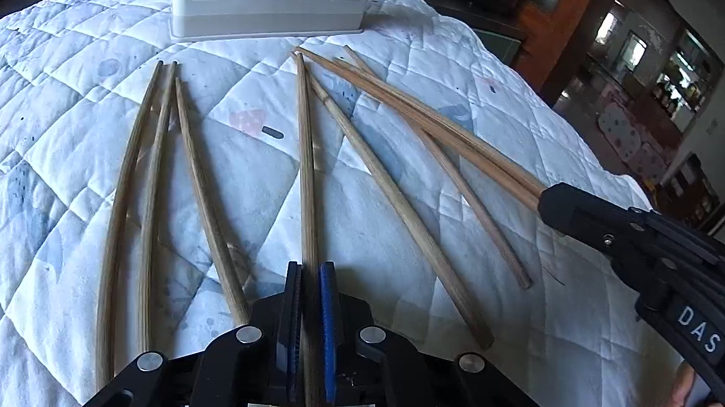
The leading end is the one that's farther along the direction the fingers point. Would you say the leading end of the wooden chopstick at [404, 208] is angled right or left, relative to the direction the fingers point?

Left

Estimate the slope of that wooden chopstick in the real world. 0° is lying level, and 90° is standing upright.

0°

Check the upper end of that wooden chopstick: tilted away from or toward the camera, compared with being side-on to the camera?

Away

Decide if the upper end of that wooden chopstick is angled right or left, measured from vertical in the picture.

Left

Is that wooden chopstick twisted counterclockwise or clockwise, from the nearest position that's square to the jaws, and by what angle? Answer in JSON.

{"direction": "counterclockwise", "degrees": 35}

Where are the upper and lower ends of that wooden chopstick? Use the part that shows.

[307, 75] and [489, 347]

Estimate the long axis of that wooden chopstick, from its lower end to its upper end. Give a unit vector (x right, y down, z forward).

x=-0.49, y=-0.77, z=0.40

